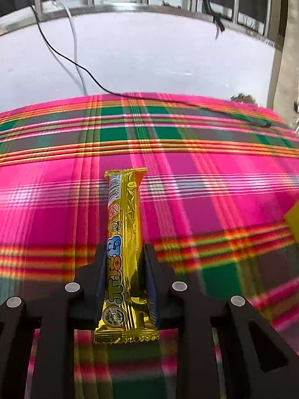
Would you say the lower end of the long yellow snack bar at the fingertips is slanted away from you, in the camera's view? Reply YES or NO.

NO

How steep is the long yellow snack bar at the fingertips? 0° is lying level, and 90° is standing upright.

5°.

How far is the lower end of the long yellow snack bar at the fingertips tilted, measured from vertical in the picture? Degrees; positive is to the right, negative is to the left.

1

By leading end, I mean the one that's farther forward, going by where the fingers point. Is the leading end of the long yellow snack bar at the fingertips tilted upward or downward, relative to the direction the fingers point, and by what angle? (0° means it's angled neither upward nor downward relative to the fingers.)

Upward by 41°.

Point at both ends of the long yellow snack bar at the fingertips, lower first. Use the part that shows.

[126, 343] and [122, 168]

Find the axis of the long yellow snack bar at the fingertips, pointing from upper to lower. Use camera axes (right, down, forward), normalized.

[0.09, 0.83, -0.55]

